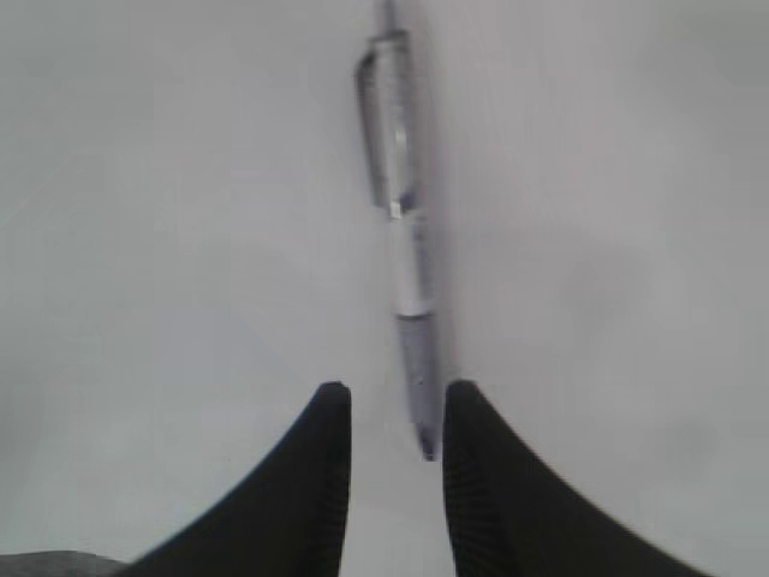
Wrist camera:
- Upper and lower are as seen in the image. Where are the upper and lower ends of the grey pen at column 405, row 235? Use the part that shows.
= column 377, row 1 and column 433, row 459
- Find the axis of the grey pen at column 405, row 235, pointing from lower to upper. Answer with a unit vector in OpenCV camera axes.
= (-0.13, -0.96, -0.25)
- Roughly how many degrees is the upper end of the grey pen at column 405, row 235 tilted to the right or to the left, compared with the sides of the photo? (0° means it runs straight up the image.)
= Left by 7 degrees
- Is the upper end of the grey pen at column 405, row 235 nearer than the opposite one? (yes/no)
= Yes
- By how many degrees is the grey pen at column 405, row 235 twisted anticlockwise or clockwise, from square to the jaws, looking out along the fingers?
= Anticlockwise by 8 degrees
